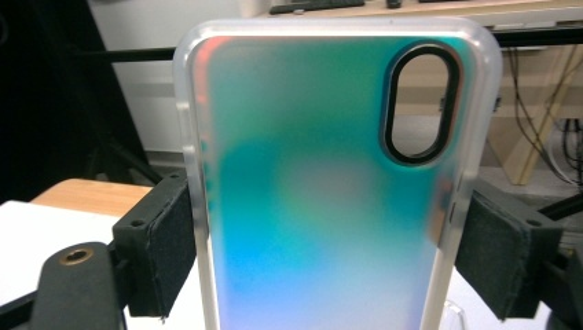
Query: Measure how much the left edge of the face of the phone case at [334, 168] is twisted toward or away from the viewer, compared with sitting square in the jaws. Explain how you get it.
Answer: Normal (right, down, forward): x=-0.05, y=0.36, z=-0.93
Line between the fingertips: x=1.00, y=0.01, z=0.01
Result: Away by 3 degrees
